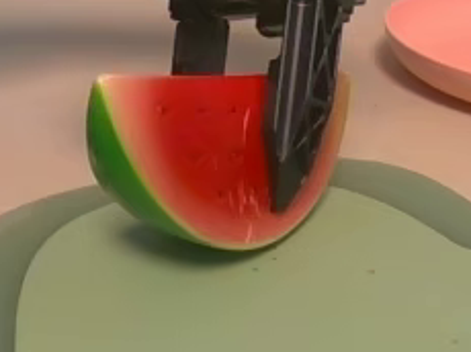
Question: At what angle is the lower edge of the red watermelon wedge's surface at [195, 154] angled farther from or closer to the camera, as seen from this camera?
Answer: 7° closer to the camera

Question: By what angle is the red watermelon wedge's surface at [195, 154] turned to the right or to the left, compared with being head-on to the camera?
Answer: 38° to the right

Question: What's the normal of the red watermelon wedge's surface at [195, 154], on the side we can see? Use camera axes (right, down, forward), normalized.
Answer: x=0.65, y=-0.07, z=-0.75

